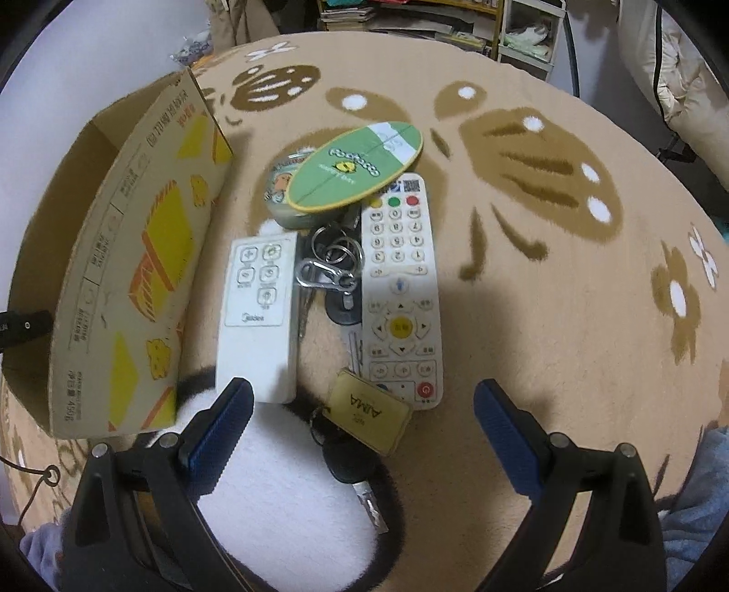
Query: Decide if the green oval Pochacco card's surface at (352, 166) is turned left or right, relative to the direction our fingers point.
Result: right
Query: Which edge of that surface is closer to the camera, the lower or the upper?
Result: the lower edge
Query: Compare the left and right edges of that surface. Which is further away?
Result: the right edge
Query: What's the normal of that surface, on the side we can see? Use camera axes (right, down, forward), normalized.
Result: x=0.17, y=-0.46, z=-0.87
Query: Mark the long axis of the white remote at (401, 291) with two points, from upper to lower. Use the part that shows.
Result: (394, 173) and (404, 410)
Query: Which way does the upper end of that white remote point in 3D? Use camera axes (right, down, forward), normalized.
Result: x=0.00, y=-0.96, z=0.28
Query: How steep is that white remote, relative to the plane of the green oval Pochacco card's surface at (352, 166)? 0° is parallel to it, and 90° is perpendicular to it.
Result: 11 deg
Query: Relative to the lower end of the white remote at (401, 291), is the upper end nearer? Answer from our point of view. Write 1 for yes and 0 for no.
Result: 0
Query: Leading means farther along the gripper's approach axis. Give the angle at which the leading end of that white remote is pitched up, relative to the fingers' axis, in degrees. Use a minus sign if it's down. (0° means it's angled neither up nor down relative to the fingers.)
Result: 60
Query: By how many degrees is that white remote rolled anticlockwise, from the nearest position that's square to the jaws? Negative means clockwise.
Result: 0
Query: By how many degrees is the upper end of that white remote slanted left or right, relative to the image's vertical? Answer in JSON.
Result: {"direction": "left", "degrees": 2}
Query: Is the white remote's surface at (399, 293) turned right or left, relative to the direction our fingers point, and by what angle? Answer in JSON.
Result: {"direction": "left", "degrees": 11}
